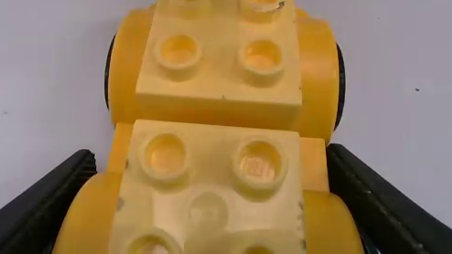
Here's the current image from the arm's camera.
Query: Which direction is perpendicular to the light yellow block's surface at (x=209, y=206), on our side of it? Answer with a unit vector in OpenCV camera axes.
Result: (0.02, -0.31, -0.95)
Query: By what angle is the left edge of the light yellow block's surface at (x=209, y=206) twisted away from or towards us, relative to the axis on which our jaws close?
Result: 1 degree away
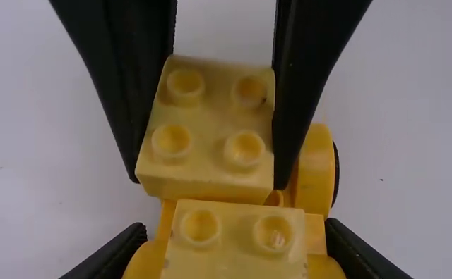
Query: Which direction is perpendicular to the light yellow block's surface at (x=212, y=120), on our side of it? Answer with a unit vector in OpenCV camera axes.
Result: (0.07, -0.31, -0.95)
